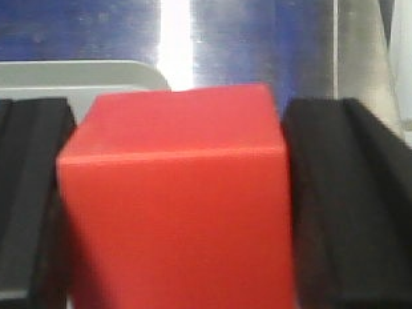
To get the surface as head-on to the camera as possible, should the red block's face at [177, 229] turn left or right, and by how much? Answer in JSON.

{"turn": "right", "degrees": 3}

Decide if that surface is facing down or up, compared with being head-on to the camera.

Down.

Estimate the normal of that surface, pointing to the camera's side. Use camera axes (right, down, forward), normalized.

[0.00, 0.50, -0.86]

